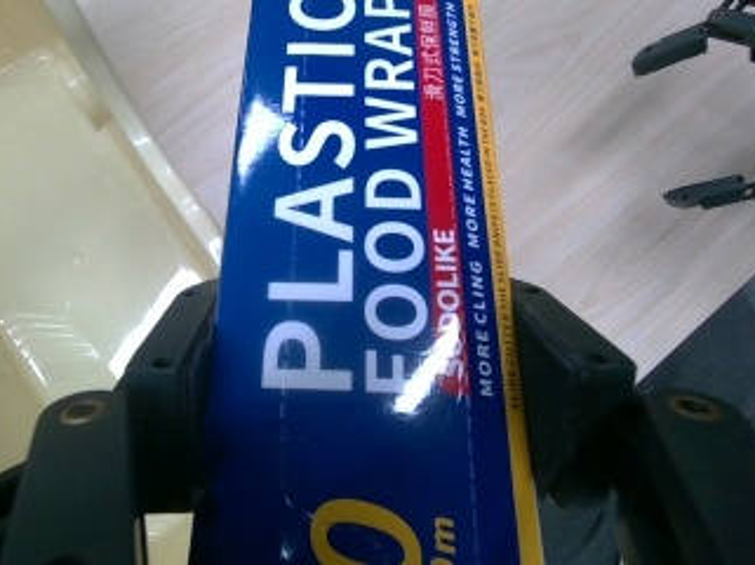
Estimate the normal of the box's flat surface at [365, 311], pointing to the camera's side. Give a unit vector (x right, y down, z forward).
[0.10, -0.37, -0.92]

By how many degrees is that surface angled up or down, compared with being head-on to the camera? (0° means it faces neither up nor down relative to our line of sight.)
19° up

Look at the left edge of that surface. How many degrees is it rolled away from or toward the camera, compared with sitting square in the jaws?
1° away

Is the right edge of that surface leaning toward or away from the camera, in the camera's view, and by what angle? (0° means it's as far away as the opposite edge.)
5° away

